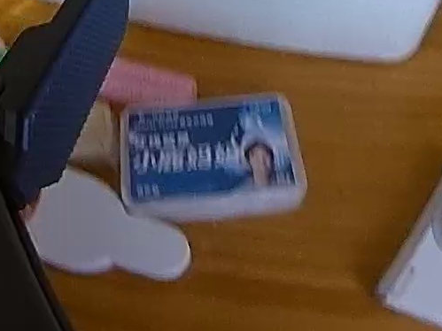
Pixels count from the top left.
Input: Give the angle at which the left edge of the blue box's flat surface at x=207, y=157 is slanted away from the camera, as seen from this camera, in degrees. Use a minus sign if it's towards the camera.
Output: 6
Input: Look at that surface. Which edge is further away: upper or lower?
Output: The upper edge
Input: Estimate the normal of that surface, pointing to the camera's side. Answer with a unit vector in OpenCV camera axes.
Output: (-0.09, -0.35, -0.93)
